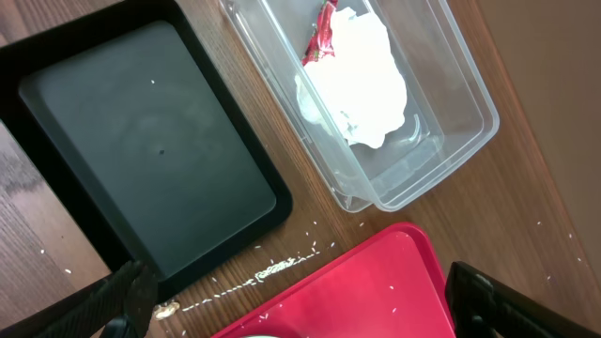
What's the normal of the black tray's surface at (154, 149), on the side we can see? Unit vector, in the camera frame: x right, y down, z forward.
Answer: [0.29, -0.01, -0.96]
